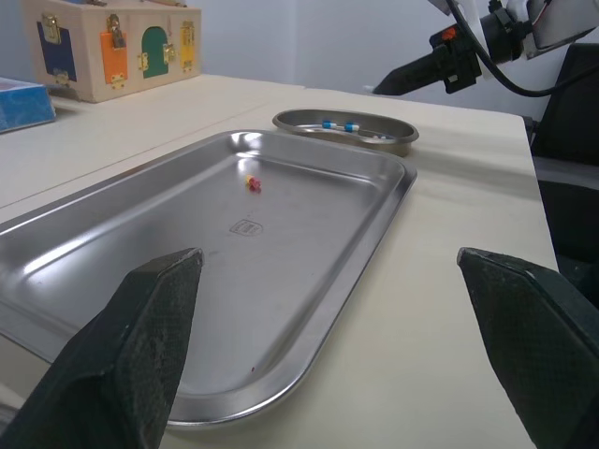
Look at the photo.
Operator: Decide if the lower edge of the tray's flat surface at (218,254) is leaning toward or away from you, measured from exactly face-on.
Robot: toward
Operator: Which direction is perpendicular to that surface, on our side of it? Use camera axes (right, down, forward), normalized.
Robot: [0.04, -0.86, -0.50]
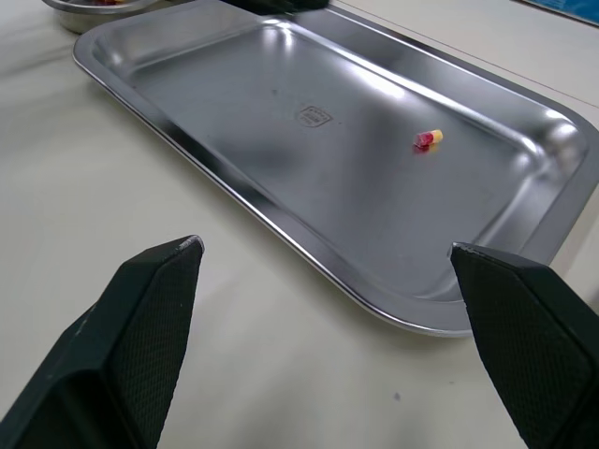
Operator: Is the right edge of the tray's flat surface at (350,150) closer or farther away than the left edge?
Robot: farther away
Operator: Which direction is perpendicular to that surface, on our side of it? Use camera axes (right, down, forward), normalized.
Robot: [0.08, -0.64, -0.76]
